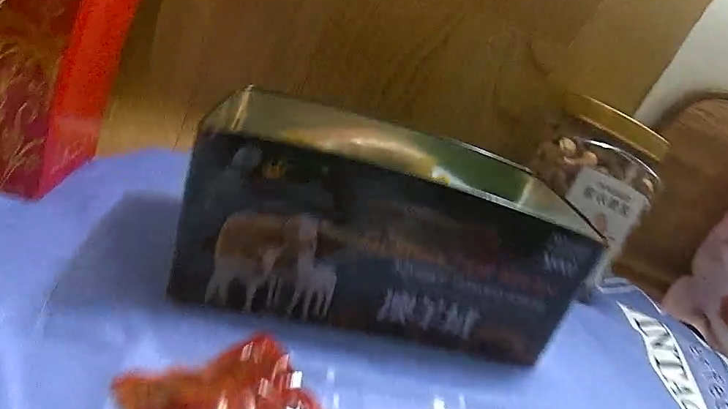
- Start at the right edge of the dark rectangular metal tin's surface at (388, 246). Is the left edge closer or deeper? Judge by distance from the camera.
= closer
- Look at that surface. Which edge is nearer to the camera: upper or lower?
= upper
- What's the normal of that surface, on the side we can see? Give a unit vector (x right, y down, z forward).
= x=0.09, y=0.33, z=-0.94
